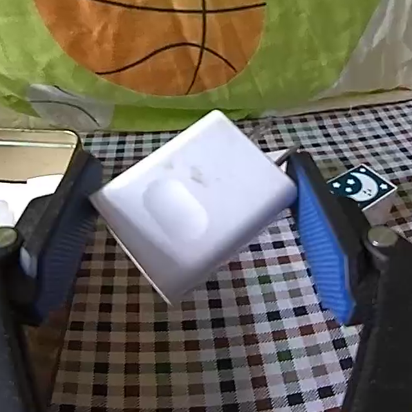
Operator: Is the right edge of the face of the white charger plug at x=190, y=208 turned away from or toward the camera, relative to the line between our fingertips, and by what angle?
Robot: 0°
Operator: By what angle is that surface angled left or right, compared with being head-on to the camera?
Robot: right by 1°
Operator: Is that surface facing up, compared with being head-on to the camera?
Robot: yes
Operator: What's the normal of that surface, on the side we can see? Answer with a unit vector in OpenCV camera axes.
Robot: x=0.05, y=-0.29, z=-0.96
